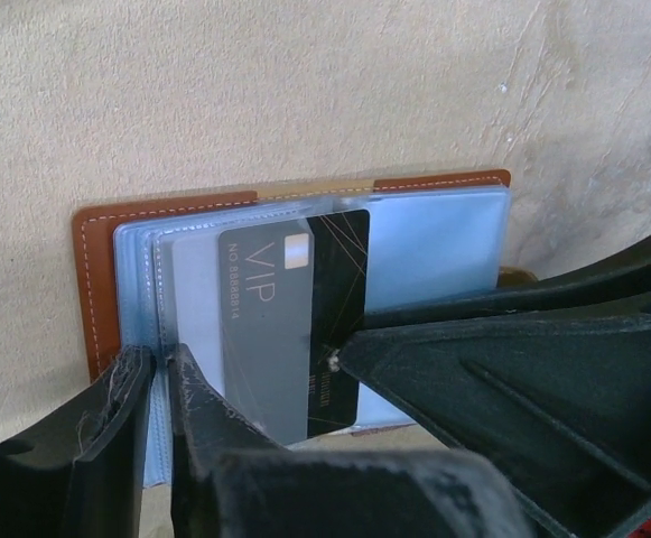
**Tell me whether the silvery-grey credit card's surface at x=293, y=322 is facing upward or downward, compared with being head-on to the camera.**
Downward

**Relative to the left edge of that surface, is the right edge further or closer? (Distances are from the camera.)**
Further

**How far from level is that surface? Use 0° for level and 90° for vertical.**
0°

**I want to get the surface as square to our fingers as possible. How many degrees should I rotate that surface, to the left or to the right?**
Turn it to the left by 19°

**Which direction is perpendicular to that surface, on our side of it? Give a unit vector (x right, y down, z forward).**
(0.54, 0.30, -0.79)

